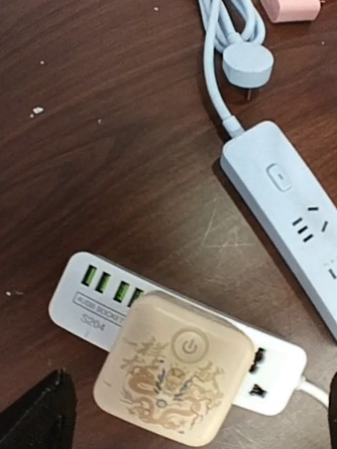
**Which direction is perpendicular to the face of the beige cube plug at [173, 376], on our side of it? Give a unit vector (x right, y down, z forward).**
x=0.02, y=-0.17, z=-0.98

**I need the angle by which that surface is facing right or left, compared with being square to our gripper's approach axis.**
8° right

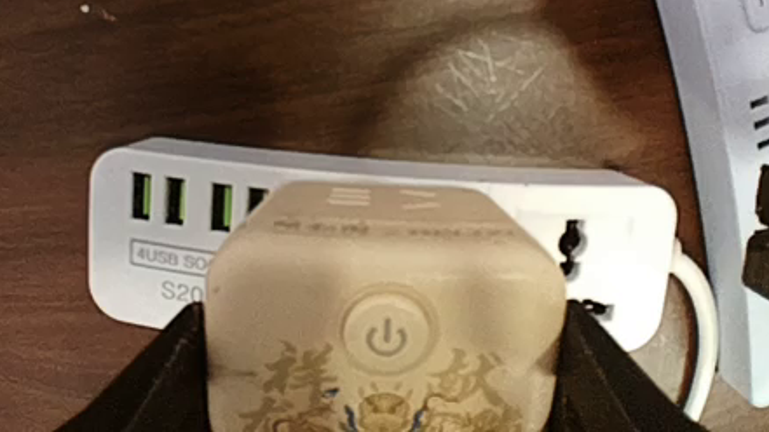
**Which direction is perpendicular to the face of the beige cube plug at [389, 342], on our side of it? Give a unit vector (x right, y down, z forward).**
x=0.03, y=0.19, z=-0.98

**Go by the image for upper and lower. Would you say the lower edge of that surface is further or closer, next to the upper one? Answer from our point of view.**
further

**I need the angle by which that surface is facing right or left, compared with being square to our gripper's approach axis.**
1° right

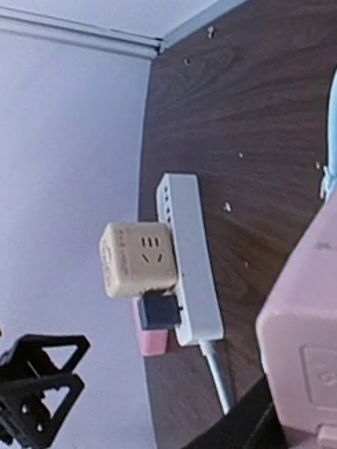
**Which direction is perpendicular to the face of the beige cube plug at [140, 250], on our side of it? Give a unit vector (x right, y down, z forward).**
x=0.32, y=-0.36, z=-0.87

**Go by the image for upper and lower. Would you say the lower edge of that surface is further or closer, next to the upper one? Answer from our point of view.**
closer

